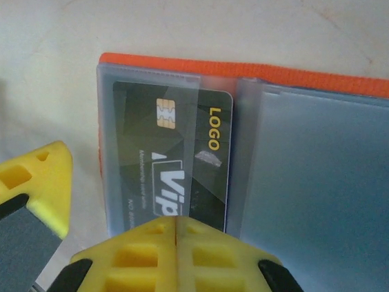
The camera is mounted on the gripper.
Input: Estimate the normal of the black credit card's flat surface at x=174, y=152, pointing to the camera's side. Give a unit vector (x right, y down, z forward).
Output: [-0.49, 0.30, -0.82]
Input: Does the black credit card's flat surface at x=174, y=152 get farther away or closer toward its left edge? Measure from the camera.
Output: farther away
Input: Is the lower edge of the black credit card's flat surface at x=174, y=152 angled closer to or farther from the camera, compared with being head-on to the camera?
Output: farther
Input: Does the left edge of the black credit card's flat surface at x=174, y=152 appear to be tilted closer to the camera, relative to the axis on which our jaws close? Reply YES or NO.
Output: NO
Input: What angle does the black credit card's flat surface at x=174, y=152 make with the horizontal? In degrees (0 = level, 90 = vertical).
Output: 1°
